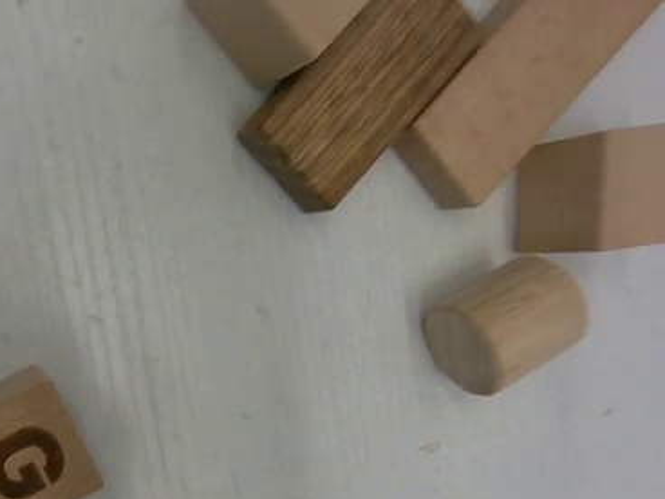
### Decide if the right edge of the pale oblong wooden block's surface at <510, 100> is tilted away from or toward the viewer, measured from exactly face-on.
Away

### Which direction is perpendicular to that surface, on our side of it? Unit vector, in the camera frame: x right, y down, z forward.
(0.47, -0.01, -0.88)

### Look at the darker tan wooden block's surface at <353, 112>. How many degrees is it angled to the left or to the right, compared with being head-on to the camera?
Right by 30 degrees

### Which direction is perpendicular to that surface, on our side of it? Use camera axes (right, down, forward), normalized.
(0.49, 0.01, -0.87)

